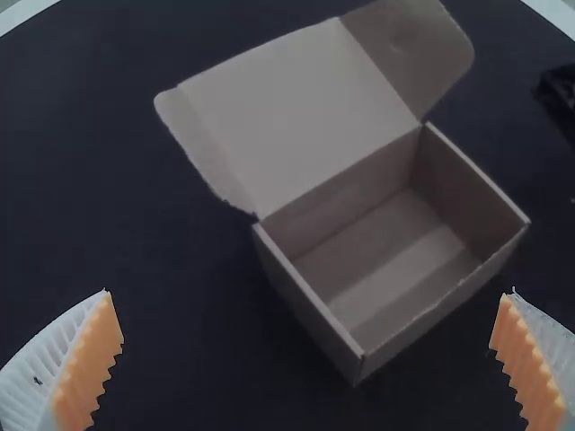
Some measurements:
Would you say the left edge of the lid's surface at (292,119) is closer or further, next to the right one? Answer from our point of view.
closer
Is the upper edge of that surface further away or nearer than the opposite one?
further away
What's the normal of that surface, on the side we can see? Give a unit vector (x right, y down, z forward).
x=0.18, y=-0.25, z=-0.95
